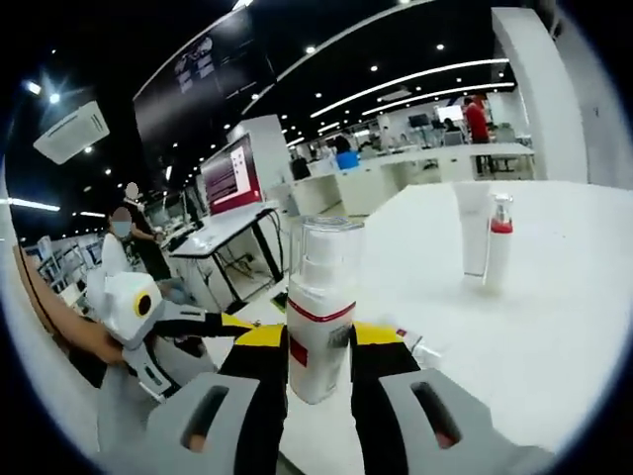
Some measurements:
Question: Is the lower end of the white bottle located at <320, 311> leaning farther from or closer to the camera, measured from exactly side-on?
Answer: farther

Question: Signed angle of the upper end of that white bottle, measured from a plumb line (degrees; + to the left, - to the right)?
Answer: -22

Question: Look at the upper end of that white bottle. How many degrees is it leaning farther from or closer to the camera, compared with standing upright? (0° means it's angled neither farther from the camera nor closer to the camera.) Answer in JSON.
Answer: {"direction": "none", "degrees": 0}

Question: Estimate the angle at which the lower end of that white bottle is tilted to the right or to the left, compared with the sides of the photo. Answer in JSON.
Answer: {"direction": "left", "degrees": 5}

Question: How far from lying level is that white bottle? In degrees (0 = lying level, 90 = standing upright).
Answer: 68 degrees

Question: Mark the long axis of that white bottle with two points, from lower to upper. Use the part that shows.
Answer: <312, 403> and <326, 216>

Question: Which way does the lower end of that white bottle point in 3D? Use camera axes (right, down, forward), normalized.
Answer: [-0.06, 0.97, 0.24]

